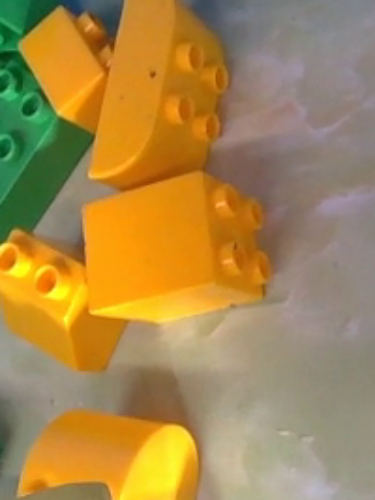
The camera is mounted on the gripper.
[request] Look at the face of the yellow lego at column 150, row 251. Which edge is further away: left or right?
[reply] The left edge
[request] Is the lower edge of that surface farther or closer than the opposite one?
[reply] Closer
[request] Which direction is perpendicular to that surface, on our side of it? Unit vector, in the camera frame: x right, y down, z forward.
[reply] x=-0.48, y=-0.18, z=-0.86
